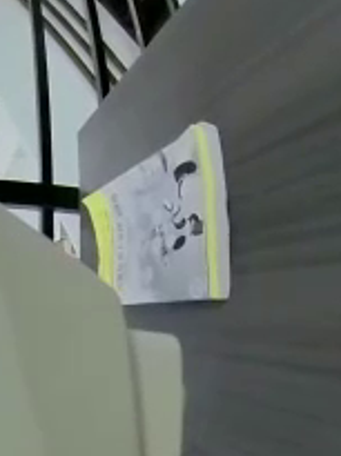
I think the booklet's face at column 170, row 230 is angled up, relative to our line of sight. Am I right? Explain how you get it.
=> Normal (right, down, forward): (-0.78, -0.12, -0.61)
Result: yep
